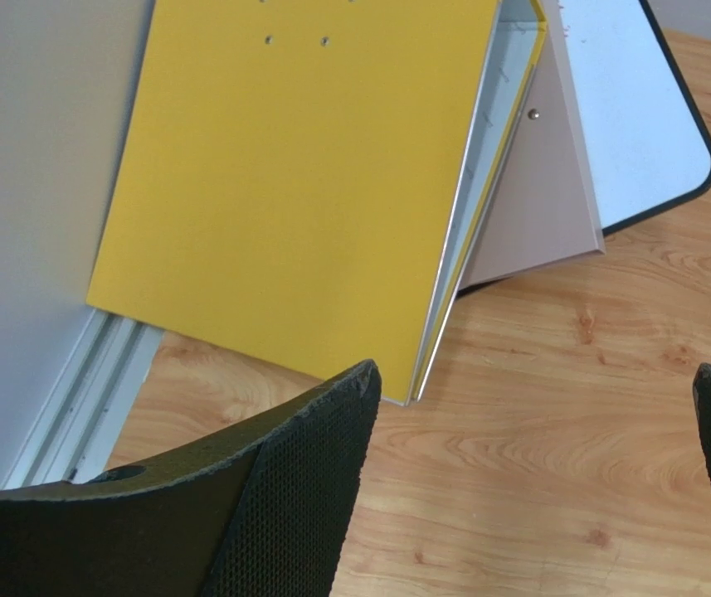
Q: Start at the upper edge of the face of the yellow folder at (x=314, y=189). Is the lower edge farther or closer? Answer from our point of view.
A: closer
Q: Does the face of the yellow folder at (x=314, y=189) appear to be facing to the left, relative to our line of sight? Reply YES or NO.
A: YES
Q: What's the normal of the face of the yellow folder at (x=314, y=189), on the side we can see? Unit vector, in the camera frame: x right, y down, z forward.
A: (-0.61, -0.10, -0.78)
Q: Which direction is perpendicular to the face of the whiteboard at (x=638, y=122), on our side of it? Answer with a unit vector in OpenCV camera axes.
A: (-0.58, -0.12, -0.81)
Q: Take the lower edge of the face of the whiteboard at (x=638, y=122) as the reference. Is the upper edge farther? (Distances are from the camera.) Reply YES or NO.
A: YES
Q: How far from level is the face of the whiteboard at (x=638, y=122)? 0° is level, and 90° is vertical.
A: 33 degrees
